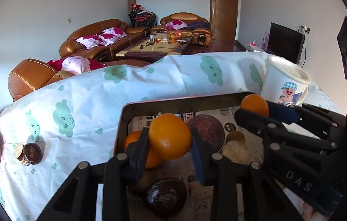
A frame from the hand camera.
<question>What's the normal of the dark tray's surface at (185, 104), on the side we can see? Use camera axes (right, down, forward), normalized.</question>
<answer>[0.17, 0.75, -0.64]</answer>
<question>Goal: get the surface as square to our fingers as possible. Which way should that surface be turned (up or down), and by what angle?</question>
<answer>turn it 28 degrees up</answer>
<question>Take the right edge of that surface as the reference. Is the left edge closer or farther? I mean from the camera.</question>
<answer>closer</answer>
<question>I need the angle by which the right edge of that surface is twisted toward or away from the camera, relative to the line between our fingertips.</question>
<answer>8 degrees away</answer>
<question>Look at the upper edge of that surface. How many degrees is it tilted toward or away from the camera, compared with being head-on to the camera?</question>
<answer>48 degrees toward</answer>
